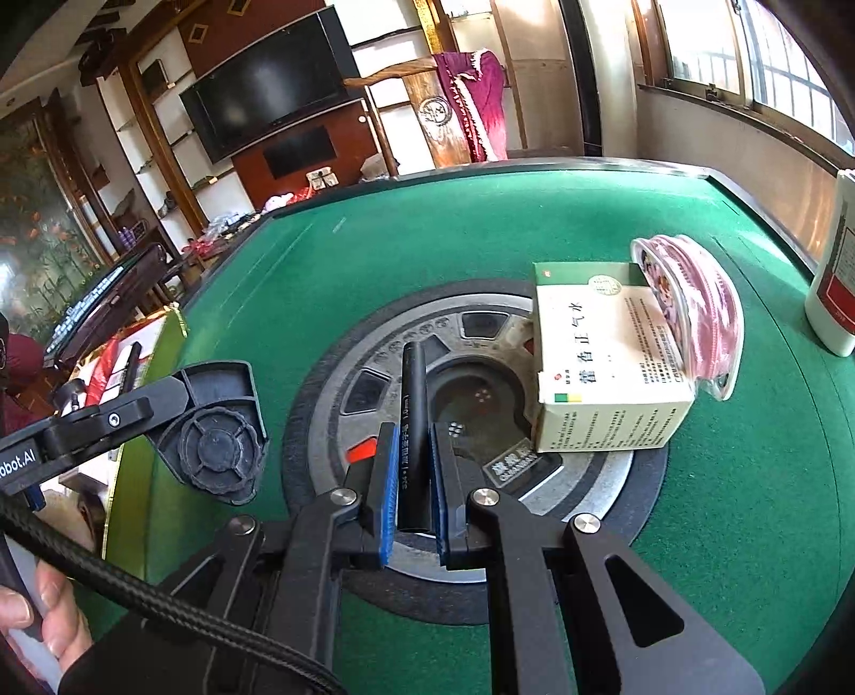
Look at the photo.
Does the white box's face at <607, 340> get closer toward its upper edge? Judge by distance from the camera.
no
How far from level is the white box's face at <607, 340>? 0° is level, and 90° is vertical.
1°
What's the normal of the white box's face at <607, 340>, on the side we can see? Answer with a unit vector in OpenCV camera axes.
[-0.23, -0.66, -0.71]
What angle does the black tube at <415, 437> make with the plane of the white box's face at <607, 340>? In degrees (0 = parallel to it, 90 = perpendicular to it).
5°
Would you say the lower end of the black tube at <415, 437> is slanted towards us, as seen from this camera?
yes
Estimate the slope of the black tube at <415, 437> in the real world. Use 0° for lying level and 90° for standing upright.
4°
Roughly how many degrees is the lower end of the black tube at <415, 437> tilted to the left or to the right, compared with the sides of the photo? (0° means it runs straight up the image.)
to the left by 1°
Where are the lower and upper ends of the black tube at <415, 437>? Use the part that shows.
<413, 532> and <416, 341>
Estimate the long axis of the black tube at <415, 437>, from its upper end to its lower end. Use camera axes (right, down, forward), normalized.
[0.02, 0.66, -0.75]
